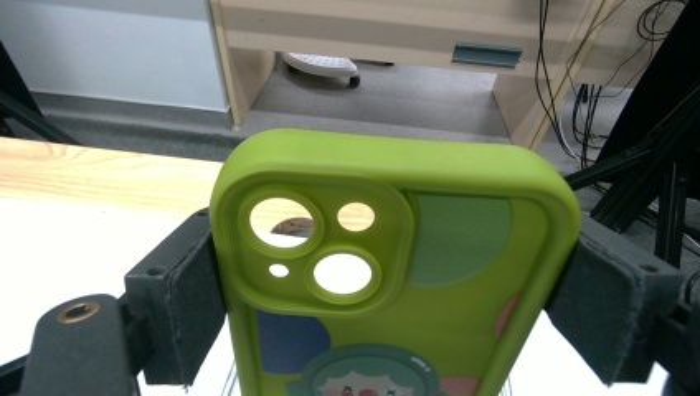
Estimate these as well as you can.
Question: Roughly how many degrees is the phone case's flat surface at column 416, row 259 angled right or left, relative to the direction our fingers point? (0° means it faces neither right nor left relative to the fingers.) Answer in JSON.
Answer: {"direction": "left", "degrees": 1}

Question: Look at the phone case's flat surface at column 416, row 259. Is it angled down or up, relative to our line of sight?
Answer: Down.

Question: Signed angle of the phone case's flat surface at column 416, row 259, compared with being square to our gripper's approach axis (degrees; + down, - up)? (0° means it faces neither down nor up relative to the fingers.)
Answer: 10

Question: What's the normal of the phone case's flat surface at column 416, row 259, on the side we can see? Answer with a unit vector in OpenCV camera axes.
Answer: [-0.01, 0.47, -0.88]

